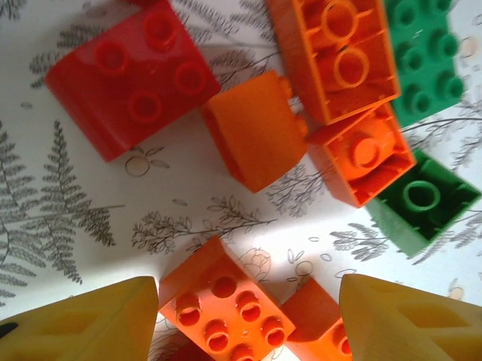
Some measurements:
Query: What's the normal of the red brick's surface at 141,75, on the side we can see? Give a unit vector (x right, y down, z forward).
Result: (0.24, 0.26, -0.93)
